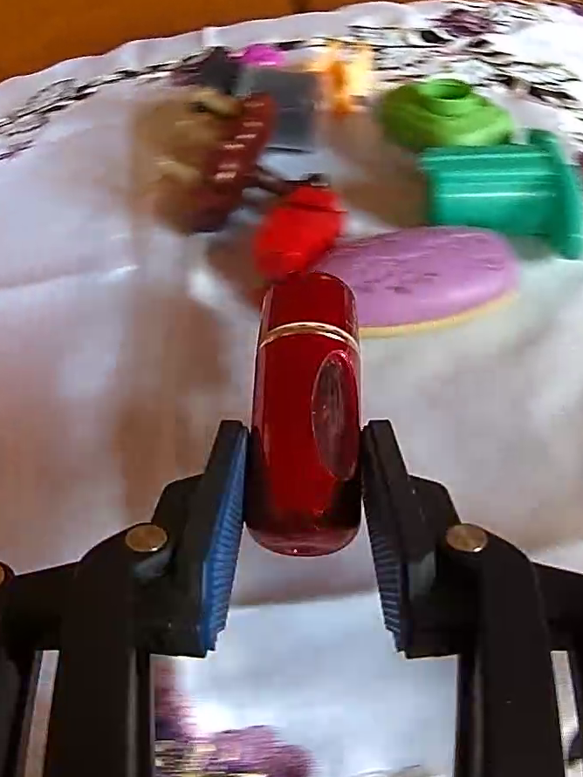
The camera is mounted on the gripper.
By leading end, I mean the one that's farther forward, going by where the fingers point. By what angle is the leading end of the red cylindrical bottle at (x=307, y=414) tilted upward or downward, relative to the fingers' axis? Up by 37°.
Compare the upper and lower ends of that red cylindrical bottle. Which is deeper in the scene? Upper.
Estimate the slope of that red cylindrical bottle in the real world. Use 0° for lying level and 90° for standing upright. 5°.
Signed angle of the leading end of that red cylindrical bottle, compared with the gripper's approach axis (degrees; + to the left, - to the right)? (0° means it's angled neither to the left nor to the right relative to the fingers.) -3
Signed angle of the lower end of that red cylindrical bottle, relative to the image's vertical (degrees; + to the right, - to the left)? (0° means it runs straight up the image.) -2
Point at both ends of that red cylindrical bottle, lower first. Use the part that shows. (x=301, y=555) and (x=312, y=272)
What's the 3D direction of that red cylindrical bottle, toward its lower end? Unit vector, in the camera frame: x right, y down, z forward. [-0.05, 0.88, -0.48]
